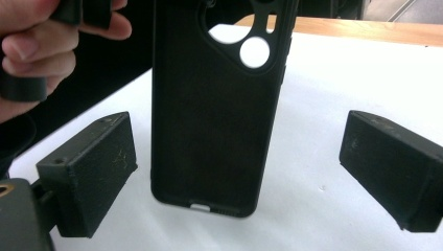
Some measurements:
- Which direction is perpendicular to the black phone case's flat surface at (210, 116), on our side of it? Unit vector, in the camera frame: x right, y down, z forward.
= [-0.14, 0.32, -0.94]
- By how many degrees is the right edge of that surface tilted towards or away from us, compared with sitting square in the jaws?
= 8° towards.
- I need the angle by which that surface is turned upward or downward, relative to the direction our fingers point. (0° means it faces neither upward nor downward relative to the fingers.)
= 1° down.
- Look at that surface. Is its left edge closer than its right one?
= Nope.
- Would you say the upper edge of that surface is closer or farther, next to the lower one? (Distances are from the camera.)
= Closer.
